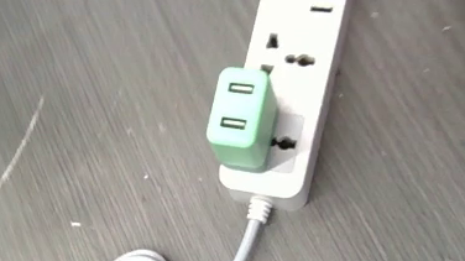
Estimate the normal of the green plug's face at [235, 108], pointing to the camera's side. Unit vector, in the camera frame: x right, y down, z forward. (-0.21, -0.33, -0.92)
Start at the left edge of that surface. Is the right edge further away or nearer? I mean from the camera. Nearer.
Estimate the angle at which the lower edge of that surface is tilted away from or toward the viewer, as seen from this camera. Toward by 22°.
